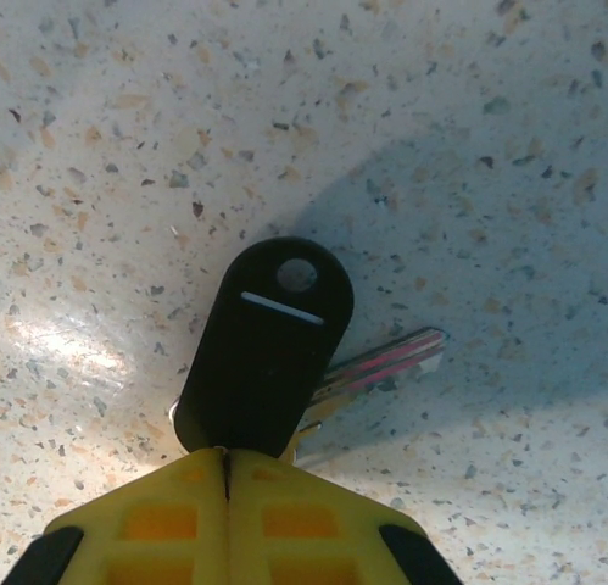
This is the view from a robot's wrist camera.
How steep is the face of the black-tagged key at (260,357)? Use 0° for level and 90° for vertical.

5 deg

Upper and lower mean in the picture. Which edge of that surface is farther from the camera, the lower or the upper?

The lower edge

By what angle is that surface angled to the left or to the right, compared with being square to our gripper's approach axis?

8 deg to the left

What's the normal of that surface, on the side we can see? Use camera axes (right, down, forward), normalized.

[0.02, 0.27, -0.96]

